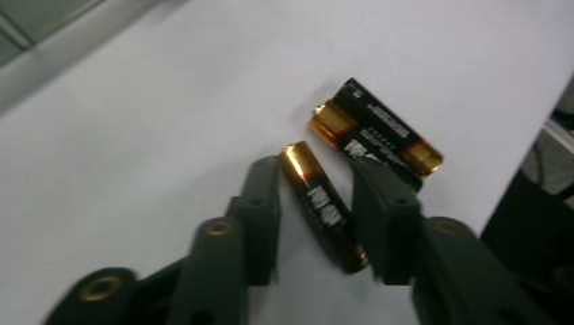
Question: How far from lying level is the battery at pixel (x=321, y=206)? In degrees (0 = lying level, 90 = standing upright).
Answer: 0°

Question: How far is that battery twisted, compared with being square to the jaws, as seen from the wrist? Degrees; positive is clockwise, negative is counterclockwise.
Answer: -30

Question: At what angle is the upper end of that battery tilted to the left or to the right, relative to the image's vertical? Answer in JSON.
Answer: {"direction": "left", "degrees": 28}

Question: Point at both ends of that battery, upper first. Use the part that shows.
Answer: (x=288, y=145) and (x=356, y=271)

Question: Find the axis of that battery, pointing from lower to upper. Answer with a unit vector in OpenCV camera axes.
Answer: (-0.47, -0.88, 0.10)

